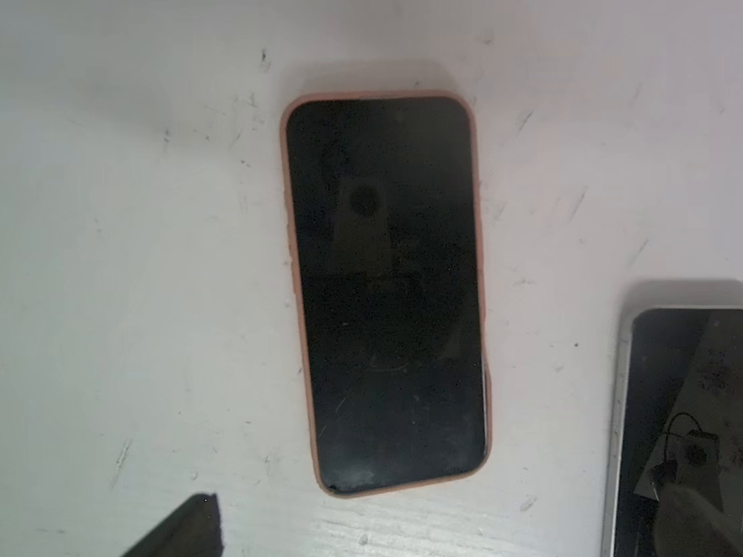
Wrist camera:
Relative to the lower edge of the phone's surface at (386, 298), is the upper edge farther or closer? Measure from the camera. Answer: closer
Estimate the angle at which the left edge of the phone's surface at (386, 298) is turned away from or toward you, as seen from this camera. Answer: toward by 4 deg
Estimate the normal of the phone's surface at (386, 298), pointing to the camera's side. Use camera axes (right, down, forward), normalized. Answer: x=0.03, y=0.15, z=-0.99
